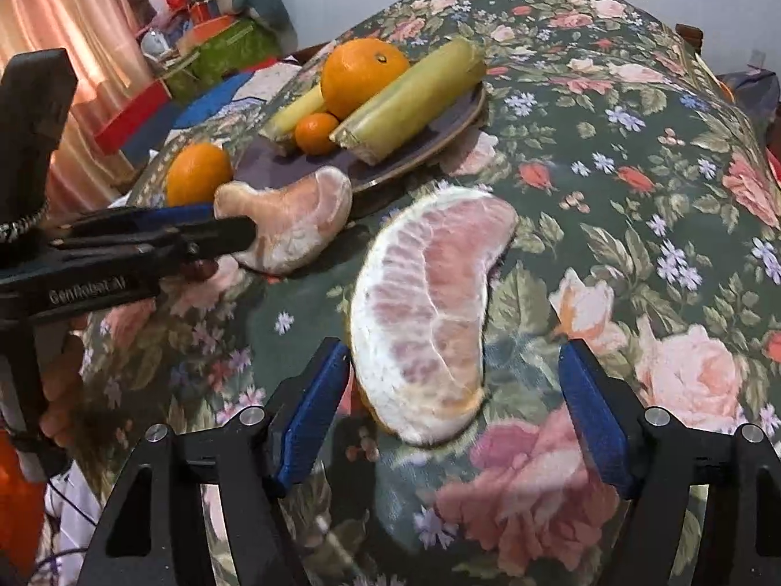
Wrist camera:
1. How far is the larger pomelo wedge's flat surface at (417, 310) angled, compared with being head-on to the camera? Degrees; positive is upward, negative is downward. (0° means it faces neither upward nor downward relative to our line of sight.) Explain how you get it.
Normal (right, down, forward): [0.04, -0.48, -0.88]
Result: 26
